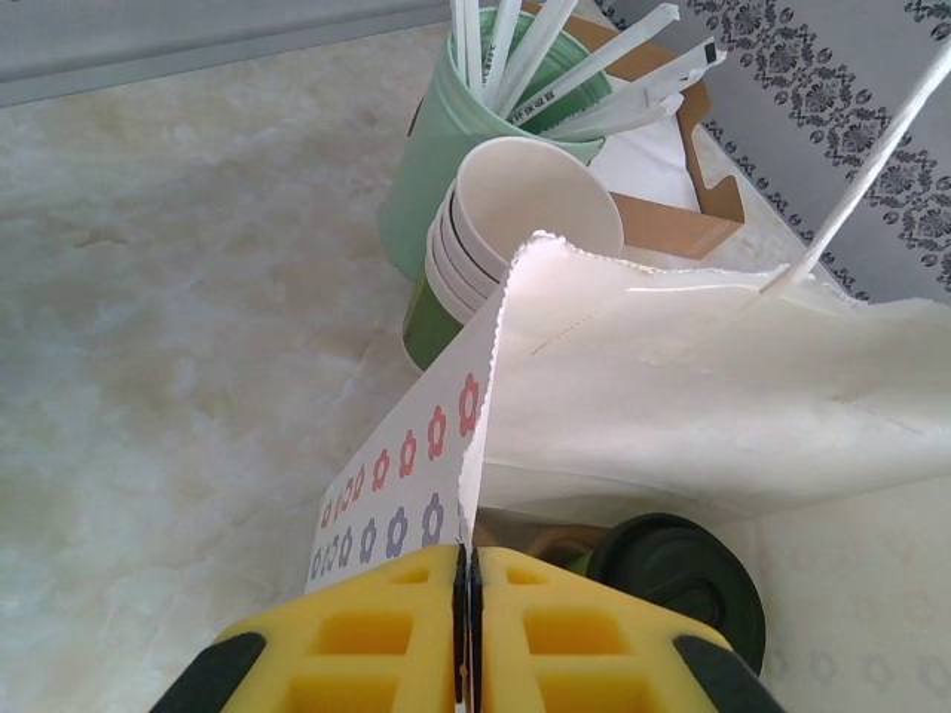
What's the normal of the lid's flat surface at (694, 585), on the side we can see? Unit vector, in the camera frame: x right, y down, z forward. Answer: (0.29, -0.41, -0.86)
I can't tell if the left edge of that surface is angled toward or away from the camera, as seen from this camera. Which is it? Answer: toward the camera
